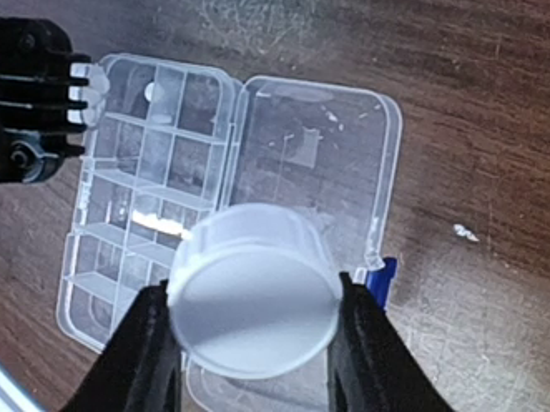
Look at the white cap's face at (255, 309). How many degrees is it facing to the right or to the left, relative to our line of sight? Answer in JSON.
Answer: {"direction": "right", "degrees": 2}
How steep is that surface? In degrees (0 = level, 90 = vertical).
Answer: 36°
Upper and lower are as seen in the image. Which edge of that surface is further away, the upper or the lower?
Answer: lower
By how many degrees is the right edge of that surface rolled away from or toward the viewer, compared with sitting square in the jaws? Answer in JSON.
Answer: {"direction": "away", "degrees": 1}
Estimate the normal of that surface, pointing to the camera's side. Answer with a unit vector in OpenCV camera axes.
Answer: [0.06, 0.42, -0.91]
